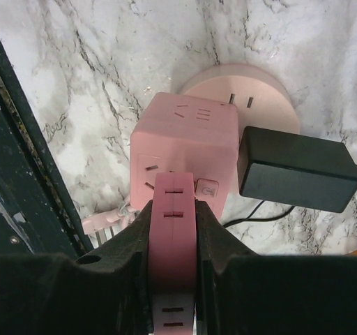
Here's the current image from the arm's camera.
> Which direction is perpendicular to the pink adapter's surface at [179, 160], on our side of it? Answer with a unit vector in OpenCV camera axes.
(-0.16, 0.56, -0.81)
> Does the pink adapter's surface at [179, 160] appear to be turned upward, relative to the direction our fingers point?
Yes
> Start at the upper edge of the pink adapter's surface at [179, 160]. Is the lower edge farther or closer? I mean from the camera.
Farther
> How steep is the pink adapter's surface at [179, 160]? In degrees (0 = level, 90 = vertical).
0 degrees
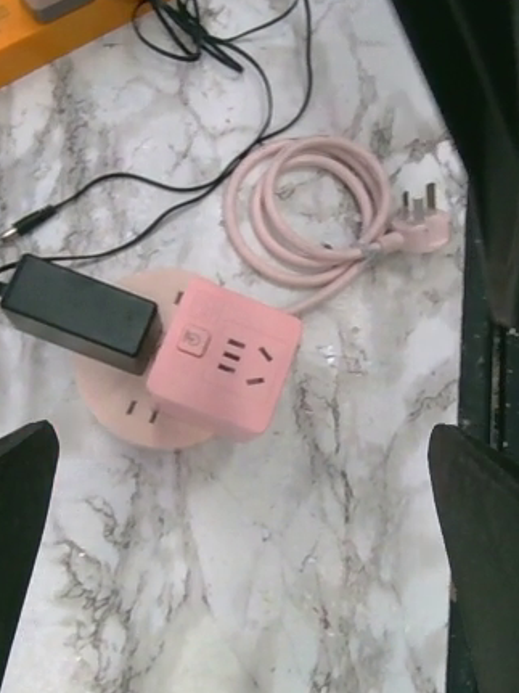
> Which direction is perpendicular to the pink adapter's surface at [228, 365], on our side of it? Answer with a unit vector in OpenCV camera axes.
(0.15, -0.21, -0.97)
